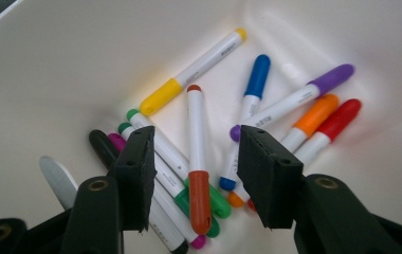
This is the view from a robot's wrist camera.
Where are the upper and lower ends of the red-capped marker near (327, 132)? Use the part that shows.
(358, 100) and (300, 161)

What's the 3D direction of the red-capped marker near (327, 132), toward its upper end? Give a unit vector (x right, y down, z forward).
x=0.69, y=-0.71, z=0.11

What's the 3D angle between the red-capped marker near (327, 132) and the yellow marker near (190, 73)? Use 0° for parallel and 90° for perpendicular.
7 degrees

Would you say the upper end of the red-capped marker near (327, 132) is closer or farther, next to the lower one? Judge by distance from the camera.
Farther

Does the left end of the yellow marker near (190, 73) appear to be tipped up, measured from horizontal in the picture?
Nope

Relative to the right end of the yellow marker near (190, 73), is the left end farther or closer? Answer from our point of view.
Closer

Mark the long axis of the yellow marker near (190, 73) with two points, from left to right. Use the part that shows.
(141, 112) and (244, 30)

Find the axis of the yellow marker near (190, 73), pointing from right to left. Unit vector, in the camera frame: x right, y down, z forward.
x=-0.76, y=0.63, z=-0.16

